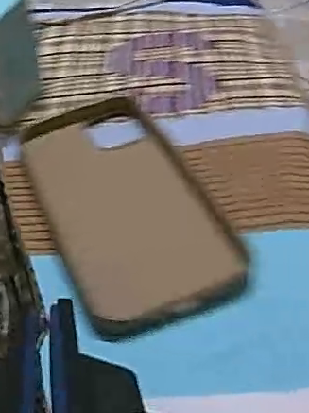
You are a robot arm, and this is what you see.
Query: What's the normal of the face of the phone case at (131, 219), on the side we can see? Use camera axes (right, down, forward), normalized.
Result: [-0.04, -0.73, -0.69]
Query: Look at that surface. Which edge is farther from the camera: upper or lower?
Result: Upper
